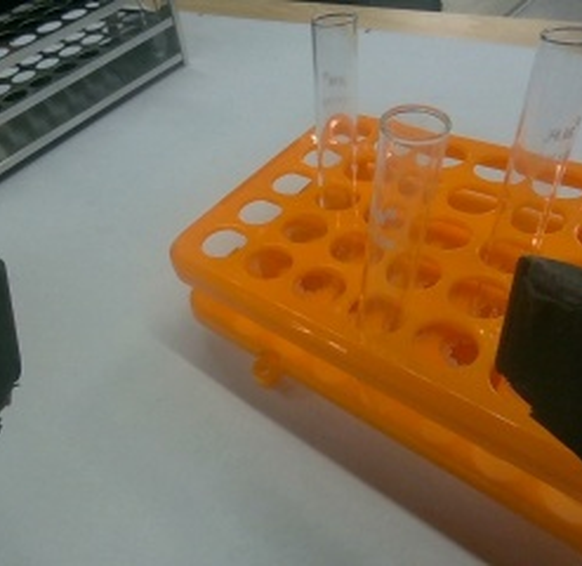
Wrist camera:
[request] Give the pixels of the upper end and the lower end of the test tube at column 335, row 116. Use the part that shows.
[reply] column 336, row 13 and column 334, row 209
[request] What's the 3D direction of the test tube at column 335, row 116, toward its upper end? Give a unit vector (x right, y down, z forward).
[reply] (-0.05, -0.73, -0.68)
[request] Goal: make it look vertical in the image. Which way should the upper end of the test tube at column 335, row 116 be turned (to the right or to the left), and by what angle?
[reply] 0°
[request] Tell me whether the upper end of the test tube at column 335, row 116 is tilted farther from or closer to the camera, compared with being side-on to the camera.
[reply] closer
